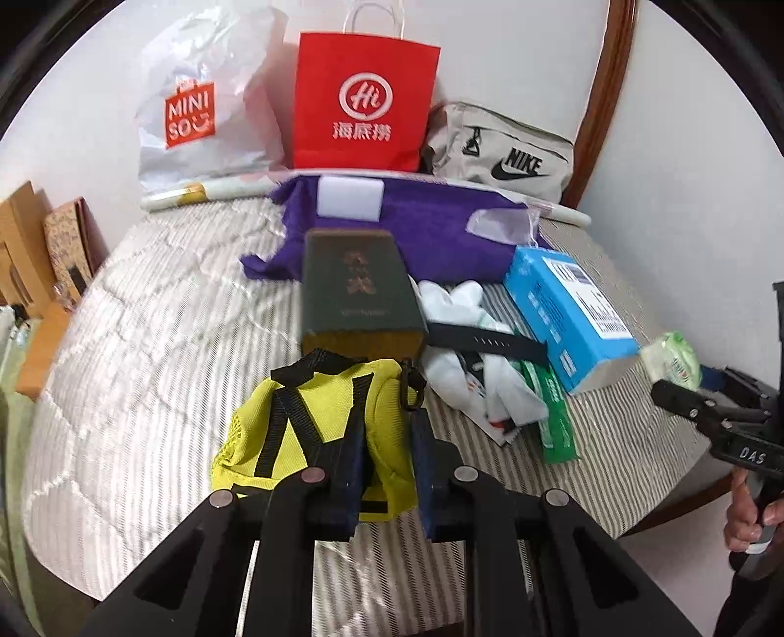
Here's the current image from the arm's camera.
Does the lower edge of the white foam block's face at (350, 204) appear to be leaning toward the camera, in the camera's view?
no
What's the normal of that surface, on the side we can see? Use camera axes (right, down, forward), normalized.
[0.03, 0.68, -0.73]
